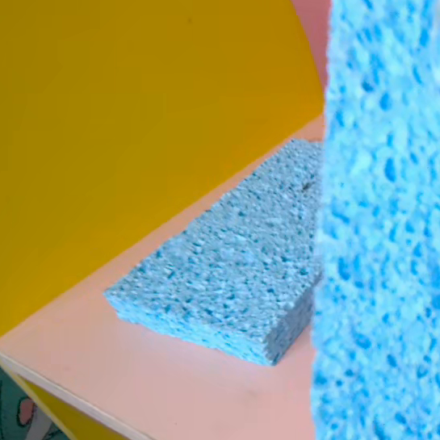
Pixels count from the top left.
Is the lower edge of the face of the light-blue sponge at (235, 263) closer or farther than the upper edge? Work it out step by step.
Normal (right, down, forward): [-0.35, -0.79, -0.51]
Result: Closer.
